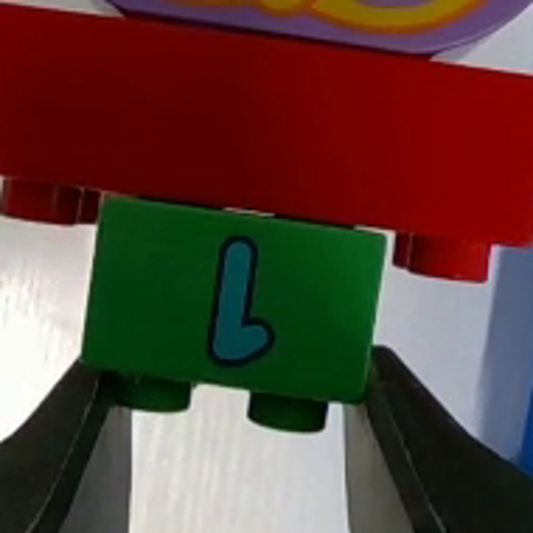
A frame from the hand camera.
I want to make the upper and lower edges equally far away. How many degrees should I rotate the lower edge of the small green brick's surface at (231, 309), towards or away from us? Turn it towards us by 7 degrees
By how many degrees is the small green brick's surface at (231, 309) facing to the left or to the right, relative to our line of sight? Left by 1 degree
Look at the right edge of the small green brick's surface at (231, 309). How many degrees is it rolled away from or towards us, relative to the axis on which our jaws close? 0 degrees
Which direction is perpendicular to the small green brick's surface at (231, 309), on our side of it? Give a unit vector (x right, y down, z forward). (0.01, 0.08, -1.00)
